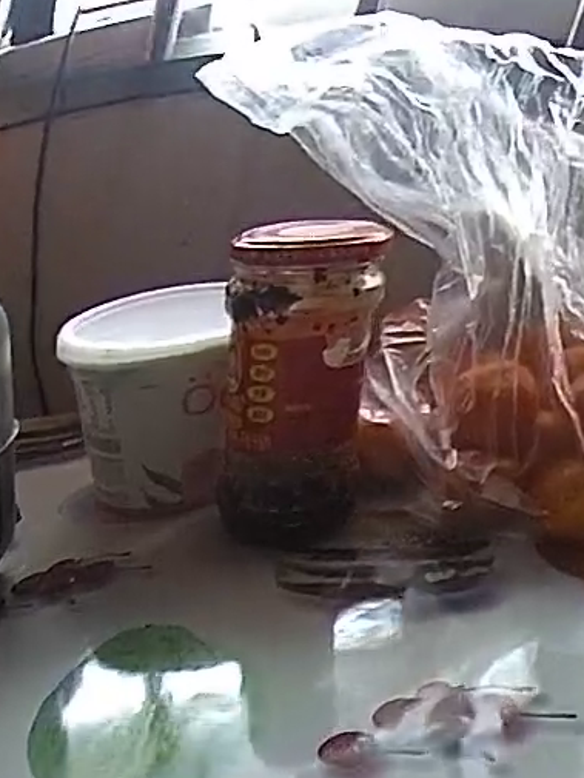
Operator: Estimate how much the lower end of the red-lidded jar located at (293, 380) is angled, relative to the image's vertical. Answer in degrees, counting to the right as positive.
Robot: -4
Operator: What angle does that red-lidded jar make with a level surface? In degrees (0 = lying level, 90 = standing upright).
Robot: 89 degrees
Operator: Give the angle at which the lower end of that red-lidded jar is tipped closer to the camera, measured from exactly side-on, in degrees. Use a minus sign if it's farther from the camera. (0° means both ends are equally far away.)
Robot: -18
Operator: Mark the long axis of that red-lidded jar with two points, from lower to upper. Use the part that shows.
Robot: (289, 543) and (309, 220)
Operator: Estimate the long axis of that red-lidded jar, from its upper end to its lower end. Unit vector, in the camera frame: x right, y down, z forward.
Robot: x=0.02, y=0.95, z=0.32
